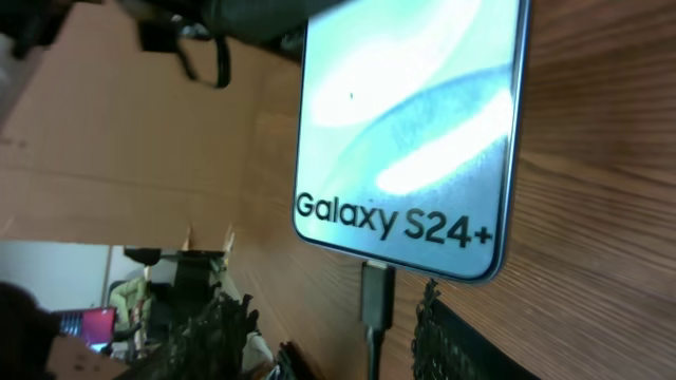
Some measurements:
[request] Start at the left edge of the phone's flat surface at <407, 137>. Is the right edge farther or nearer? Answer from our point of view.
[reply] Nearer.
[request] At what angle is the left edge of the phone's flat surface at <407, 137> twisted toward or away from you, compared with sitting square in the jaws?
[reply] Away by 36 deg.
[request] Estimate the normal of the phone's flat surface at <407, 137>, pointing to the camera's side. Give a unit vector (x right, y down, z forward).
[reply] [-0.59, -0.02, -0.81]
